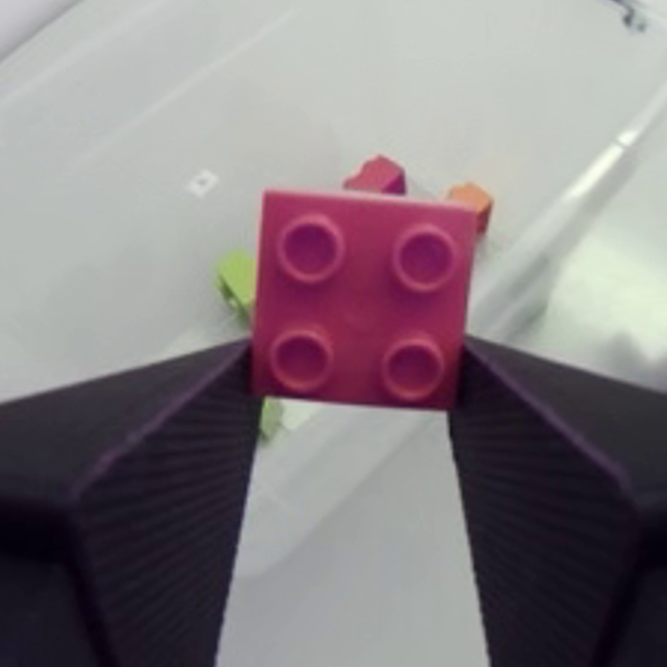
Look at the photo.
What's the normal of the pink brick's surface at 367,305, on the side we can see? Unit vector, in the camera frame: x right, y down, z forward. x=-0.04, y=0.21, z=-0.98
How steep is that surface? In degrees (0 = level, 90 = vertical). 37 deg
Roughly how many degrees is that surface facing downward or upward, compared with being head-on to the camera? down by 10 deg
